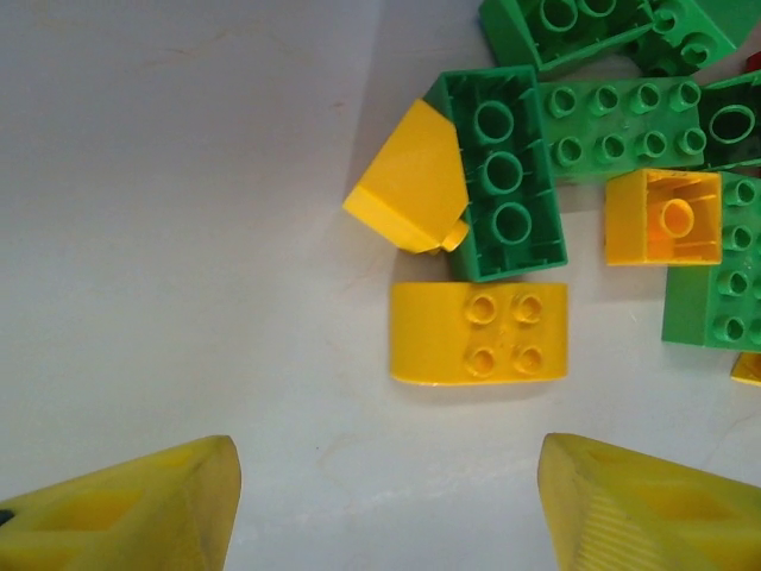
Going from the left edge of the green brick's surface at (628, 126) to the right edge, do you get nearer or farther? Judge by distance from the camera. farther
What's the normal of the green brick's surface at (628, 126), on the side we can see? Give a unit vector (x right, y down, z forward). x=0.20, y=-0.02, z=-0.98
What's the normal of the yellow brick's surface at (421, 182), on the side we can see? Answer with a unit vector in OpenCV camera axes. x=0.20, y=-0.02, z=-0.98
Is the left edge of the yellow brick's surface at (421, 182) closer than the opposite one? yes
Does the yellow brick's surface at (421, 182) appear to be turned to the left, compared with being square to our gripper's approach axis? no
